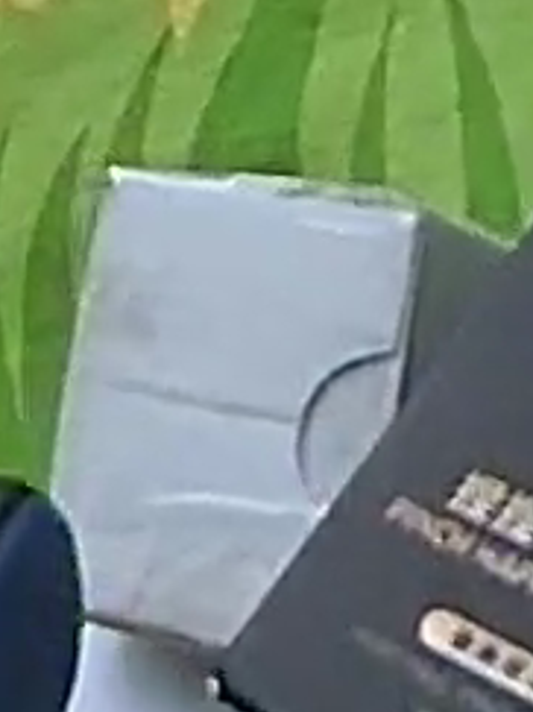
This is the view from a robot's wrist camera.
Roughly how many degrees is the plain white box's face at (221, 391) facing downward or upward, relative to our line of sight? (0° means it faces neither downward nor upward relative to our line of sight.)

7 deg up

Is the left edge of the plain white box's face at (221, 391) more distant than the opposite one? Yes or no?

yes

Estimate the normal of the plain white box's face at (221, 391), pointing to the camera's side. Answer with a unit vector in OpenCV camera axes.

(-0.49, -0.13, -0.86)

